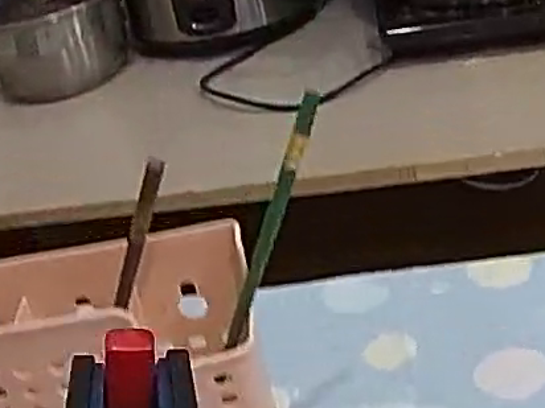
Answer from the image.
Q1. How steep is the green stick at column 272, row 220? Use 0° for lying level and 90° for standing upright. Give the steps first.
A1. Ends: upper column 313, row 90; lower column 229, row 349
Axis, lower to upper (right, down, forward): (0.30, -0.92, -0.24)
Up: (-0.19, -0.85, -0.49)
Result: 58 degrees

